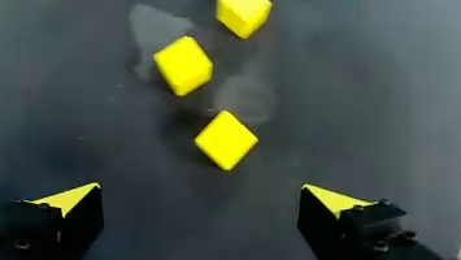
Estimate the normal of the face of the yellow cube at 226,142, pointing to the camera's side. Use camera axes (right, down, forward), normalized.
x=0.12, y=-0.16, z=-0.98

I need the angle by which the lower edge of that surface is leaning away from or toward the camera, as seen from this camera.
7 degrees toward

